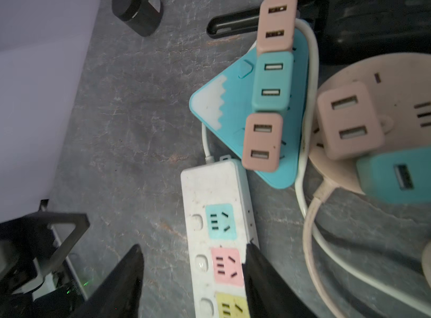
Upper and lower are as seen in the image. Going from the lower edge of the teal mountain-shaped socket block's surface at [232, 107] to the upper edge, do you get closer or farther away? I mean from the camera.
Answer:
Farther away.
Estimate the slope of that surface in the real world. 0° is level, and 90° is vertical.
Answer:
9°.
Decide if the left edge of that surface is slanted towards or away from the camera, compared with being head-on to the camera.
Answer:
Away.
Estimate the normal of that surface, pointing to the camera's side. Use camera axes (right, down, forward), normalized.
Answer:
x=-0.32, y=-0.11, z=-0.94
